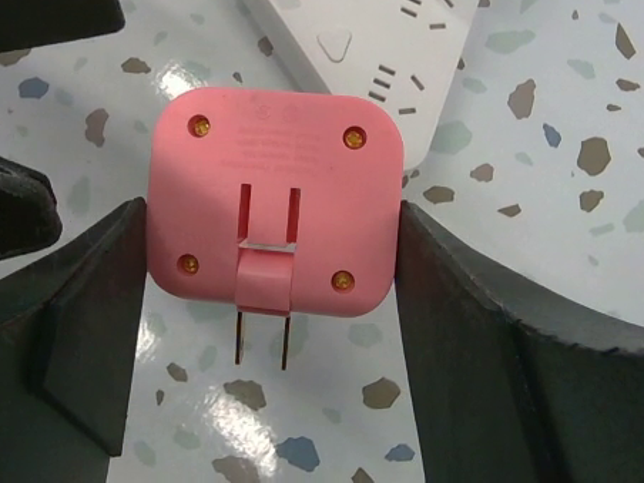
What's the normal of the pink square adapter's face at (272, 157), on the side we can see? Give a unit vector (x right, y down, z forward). [-0.05, 0.12, -0.99]
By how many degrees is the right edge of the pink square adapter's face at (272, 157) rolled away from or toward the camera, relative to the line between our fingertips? 7 degrees toward
